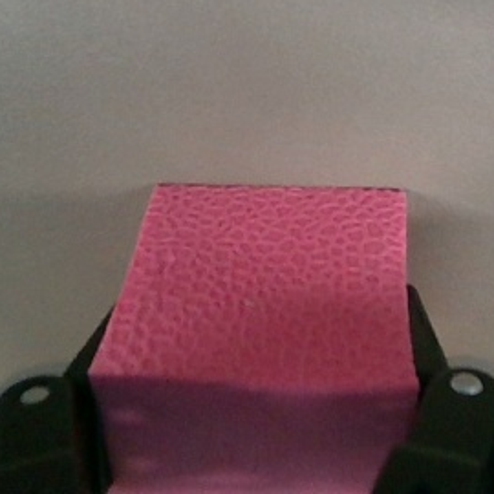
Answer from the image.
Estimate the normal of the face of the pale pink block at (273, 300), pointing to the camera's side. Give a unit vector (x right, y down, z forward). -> x=-0.06, y=-0.76, z=-0.65
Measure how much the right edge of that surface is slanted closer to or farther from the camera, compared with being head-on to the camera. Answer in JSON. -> {"direction": "closer", "degrees": 3}
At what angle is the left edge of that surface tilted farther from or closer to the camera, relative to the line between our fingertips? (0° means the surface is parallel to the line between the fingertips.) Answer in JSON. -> {"direction": "none", "degrees": 0}
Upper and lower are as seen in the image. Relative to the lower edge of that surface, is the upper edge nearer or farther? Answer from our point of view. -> farther
